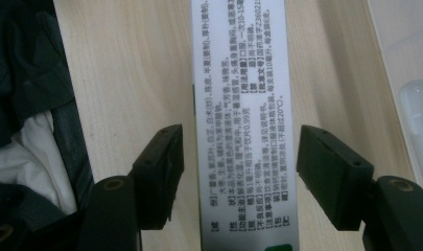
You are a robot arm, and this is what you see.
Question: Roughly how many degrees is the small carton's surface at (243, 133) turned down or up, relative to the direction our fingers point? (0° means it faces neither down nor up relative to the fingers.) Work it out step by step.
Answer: Normal (right, down, forward): x=-0.01, y=-0.01, z=-1.00
Fingers: x=0.03, y=-0.30, z=0.95
Result: up by 18 degrees

